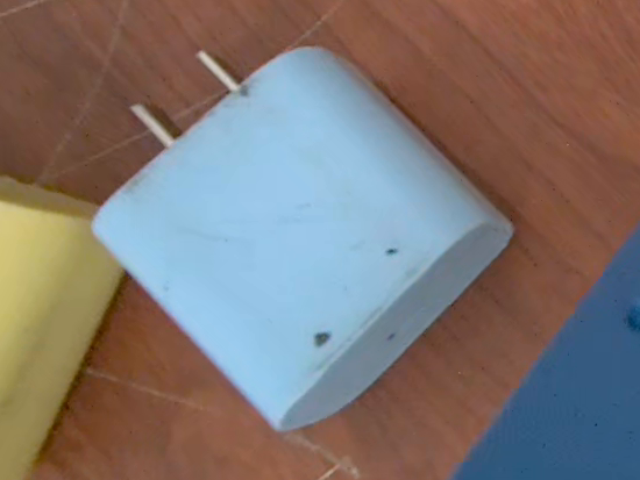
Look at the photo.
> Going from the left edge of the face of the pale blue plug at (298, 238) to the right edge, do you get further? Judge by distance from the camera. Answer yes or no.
No
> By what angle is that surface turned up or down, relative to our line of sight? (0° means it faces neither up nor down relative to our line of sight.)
4 degrees up
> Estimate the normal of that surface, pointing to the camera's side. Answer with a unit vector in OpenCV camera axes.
x=-0.42, y=-0.06, z=-0.91
